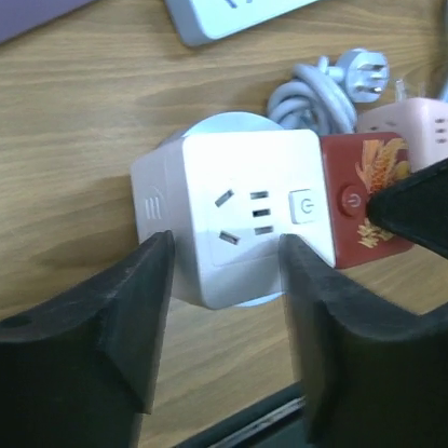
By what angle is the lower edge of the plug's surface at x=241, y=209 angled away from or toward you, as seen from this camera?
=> 2 deg toward.
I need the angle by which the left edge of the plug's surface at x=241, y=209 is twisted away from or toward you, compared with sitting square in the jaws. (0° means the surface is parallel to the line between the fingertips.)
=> 27 deg toward.
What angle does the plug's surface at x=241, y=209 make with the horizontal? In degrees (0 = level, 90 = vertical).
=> 5 deg.
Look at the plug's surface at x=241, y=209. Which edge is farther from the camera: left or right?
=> Right.
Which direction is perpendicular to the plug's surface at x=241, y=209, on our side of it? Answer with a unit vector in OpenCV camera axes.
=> x=0.41, y=0.01, z=-0.91
